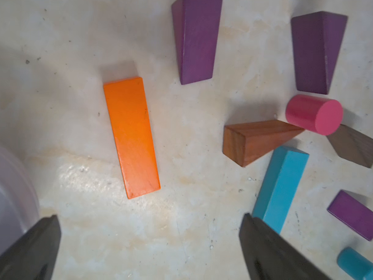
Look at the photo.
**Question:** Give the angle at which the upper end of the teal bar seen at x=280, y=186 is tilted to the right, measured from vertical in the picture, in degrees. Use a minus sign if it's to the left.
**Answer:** 19

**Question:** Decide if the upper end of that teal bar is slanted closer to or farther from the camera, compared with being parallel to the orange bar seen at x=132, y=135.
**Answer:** Farther from the camera.

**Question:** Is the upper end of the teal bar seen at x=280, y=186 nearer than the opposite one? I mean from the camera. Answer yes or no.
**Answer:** Yes.

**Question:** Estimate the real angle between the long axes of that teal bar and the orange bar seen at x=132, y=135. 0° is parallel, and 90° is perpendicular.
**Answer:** 23 degrees.

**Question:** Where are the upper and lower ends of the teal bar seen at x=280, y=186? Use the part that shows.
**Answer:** x=293, y=148 and x=266, y=226

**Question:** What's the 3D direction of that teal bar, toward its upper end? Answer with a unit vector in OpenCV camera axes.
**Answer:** x=0.28, y=-0.93, z=-0.24

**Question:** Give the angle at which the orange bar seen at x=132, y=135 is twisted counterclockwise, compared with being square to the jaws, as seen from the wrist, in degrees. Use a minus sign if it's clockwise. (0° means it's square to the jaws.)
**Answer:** 8

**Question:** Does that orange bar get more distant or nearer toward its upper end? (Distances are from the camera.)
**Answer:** Nearer.

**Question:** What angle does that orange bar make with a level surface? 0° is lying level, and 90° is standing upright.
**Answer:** 0 degrees.

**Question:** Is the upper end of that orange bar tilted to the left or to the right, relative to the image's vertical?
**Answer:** To the left.

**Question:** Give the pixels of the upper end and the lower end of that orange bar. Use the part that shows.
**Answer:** x=123, y=79 and x=142, y=196

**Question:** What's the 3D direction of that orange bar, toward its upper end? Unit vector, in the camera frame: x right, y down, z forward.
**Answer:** x=-0.08, y=-0.91, z=-0.40

